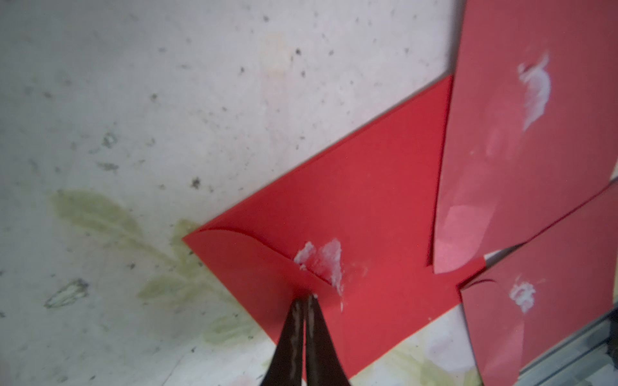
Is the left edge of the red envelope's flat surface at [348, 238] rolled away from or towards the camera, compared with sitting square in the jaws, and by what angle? 12° towards.
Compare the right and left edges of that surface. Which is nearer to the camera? Left.
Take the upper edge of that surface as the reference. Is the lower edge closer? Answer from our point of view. No.
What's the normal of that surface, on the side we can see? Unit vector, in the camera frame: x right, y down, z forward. [0.23, 0.34, -0.91]
